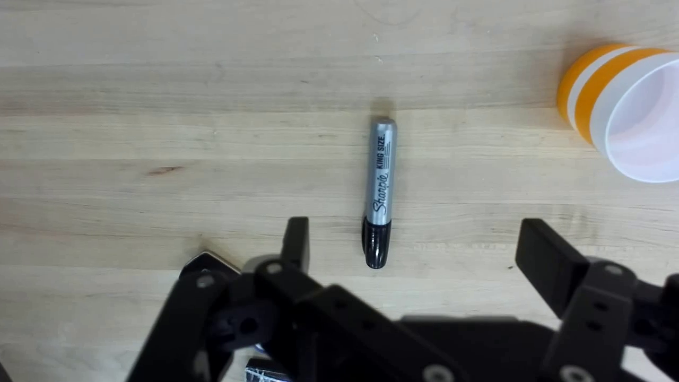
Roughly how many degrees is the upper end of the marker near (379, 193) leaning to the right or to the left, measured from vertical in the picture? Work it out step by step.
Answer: Ends: upper (387, 117); lower (372, 268)
Result: 6° right
